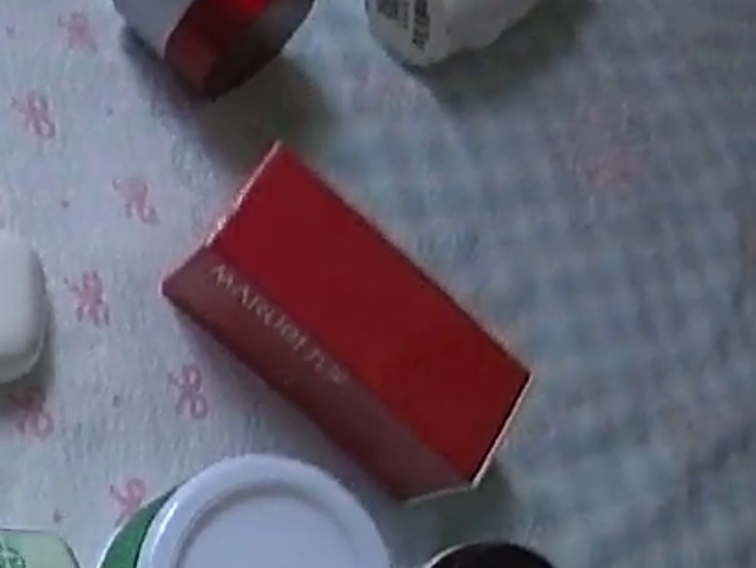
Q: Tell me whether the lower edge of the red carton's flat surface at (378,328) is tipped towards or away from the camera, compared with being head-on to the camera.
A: towards
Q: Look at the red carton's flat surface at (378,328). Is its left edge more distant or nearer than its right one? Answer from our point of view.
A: nearer
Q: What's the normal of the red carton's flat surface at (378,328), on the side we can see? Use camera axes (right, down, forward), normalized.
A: x=0.45, y=-0.27, z=-0.85
